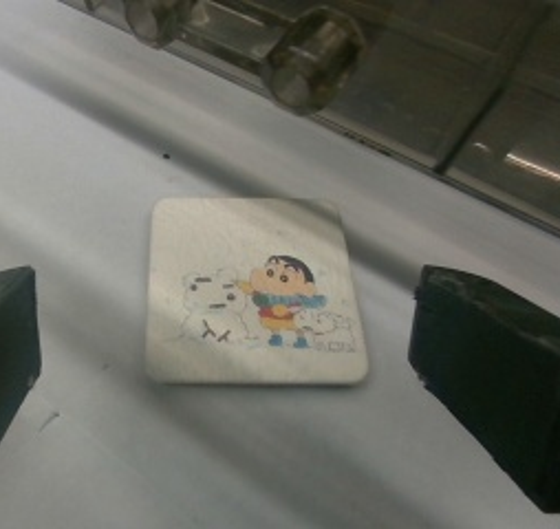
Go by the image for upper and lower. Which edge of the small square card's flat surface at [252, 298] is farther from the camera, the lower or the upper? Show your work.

Normal (right, down, forward): x=0.18, y=-0.50, z=-0.85
Result: upper

